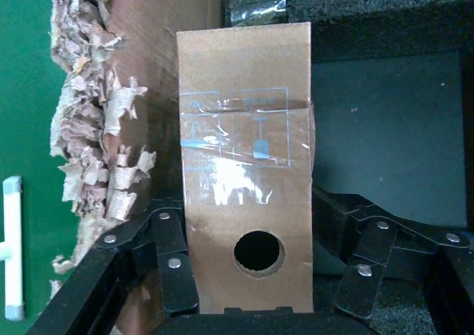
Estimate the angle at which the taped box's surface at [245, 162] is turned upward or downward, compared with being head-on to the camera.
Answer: 0°
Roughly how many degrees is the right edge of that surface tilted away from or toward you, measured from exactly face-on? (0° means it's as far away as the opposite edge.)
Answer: Toward by 1°
